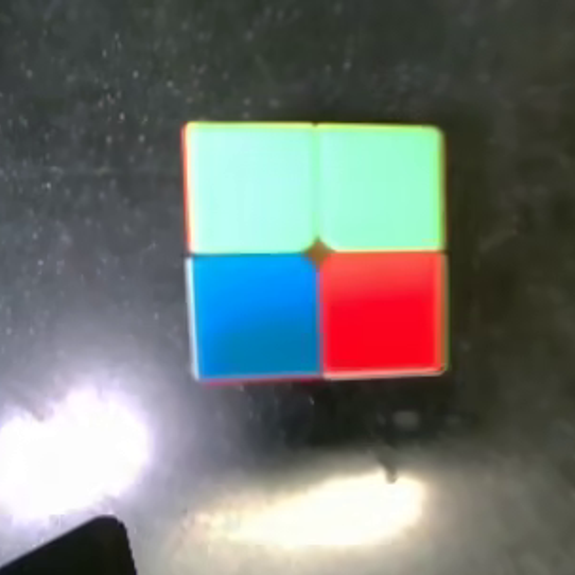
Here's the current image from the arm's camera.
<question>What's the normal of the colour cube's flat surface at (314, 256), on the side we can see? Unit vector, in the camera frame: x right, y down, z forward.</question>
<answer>(-0.04, 0.02, -1.00)</answer>
